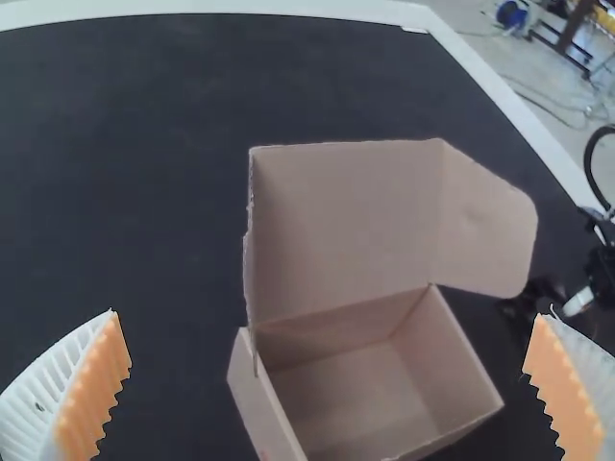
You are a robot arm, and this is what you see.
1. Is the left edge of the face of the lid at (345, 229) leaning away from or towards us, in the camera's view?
Towards us
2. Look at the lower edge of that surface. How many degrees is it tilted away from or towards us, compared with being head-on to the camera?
Away from us by 23°
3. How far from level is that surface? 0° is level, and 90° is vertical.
61°
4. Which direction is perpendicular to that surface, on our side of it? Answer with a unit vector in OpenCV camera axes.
x=0.43, y=0.35, z=-0.83
